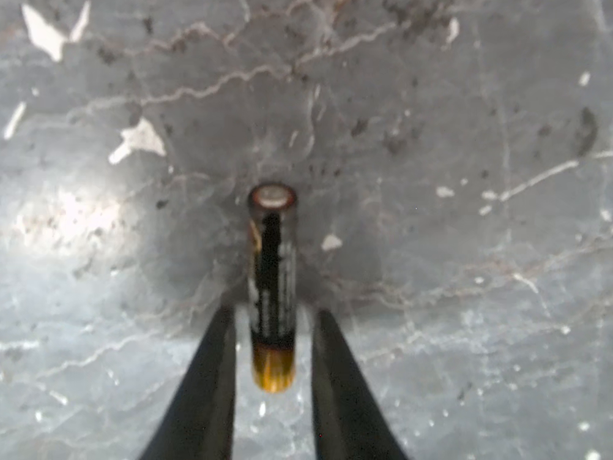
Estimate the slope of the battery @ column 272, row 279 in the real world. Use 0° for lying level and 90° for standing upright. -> 4°
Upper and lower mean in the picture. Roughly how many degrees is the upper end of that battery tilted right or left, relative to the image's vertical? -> 1° right
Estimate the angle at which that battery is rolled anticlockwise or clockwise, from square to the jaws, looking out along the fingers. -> 1° clockwise
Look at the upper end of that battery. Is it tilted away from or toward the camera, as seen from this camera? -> Toward
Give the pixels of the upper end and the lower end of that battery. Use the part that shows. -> column 273, row 183 and column 270, row 392
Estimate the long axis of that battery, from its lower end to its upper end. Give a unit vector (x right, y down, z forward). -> (0.04, -0.85, -0.53)
